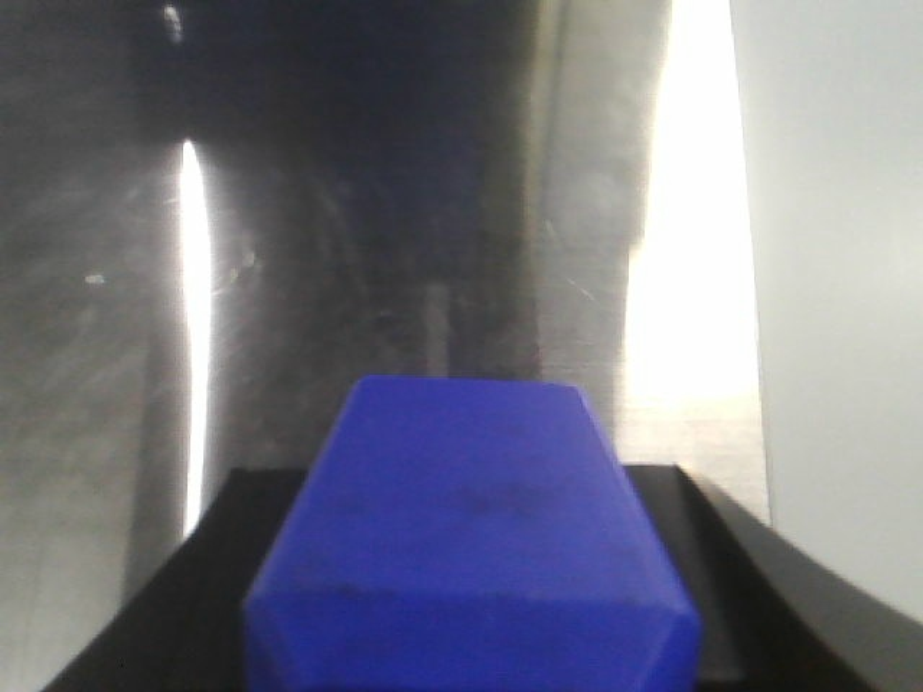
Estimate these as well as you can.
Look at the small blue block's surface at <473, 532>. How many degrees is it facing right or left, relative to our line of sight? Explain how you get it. Normal (right, down, forward): x=0.01, y=-0.94, z=-0.33
Result: 1 degree right
